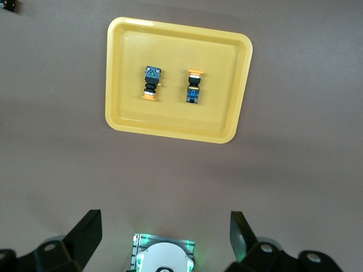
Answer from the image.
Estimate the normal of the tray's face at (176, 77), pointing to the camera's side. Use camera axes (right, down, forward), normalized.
[-0.01, 0.29, -0.96]
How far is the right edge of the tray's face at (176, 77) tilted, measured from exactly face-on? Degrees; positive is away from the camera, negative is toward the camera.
-2
